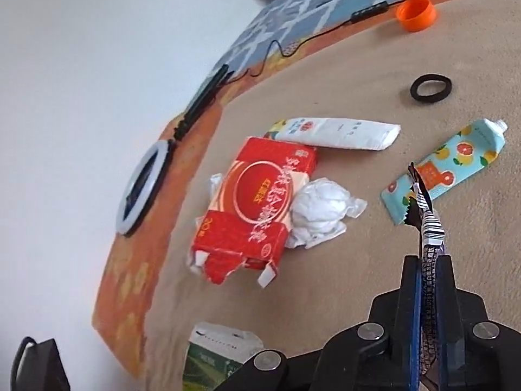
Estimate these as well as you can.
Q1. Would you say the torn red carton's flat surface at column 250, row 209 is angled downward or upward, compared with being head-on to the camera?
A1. Up

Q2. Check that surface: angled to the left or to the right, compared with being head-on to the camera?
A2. Left

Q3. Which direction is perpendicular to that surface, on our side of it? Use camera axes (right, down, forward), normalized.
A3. [-0.21, -0.67, -0.72]

